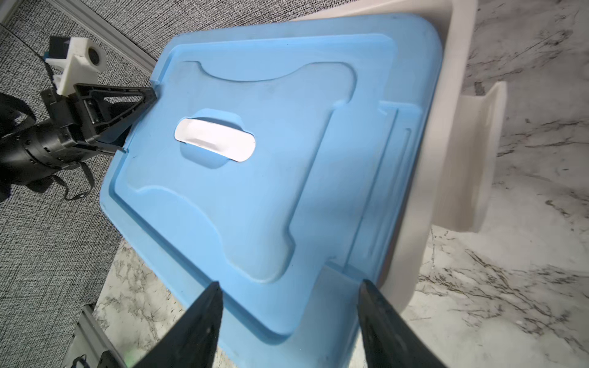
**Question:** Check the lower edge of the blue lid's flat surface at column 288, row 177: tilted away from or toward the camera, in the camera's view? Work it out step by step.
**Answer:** Normal (right, down, forward): [-0.42, -0.28, -0.86]
Result: Toward the camera

